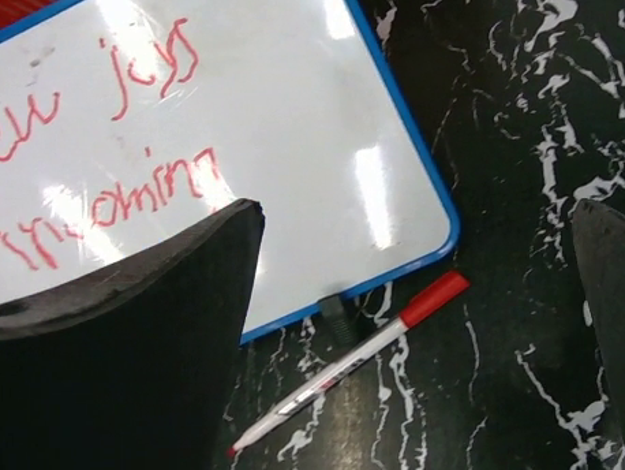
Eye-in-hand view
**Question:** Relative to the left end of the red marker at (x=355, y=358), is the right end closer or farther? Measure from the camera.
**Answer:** Closer.

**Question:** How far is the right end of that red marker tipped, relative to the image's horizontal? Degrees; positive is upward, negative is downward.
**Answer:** 37

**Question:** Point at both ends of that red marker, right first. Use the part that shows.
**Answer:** (x=464, y=277) and (x=228, y=452)

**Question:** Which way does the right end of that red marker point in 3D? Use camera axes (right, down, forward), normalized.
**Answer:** (0.77, -0.58, -0.27)

